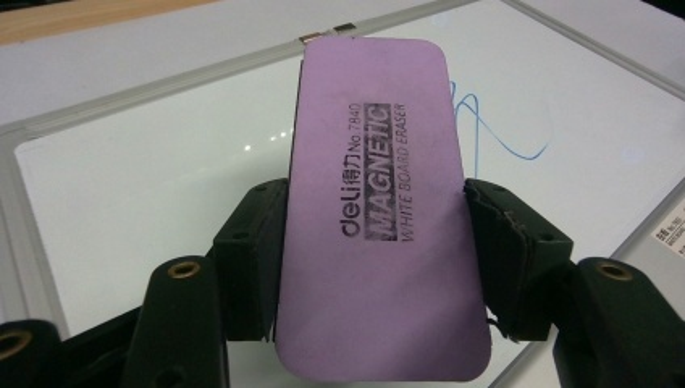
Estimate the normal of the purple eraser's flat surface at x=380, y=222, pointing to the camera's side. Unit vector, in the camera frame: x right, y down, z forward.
x=0.04, y=-0.40, z=-0.91
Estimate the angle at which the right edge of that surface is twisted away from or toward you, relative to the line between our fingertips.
away from me by 2°
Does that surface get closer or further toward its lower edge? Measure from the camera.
closer
